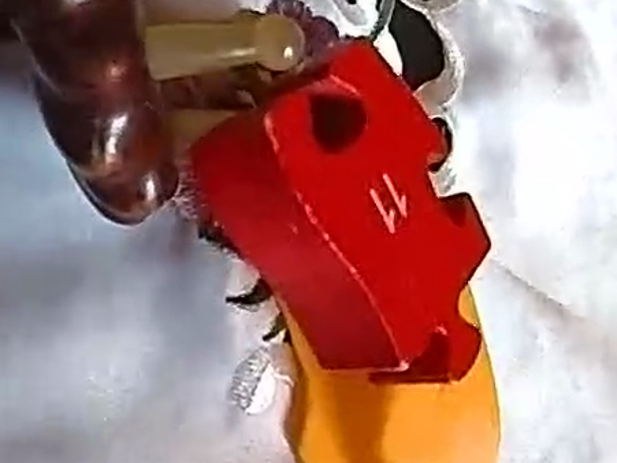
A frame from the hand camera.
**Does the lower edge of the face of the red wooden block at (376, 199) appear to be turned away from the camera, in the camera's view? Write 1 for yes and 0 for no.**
0

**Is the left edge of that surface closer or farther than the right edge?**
closer

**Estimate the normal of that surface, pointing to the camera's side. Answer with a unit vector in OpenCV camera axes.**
[0.71, -0.17, -0.69]

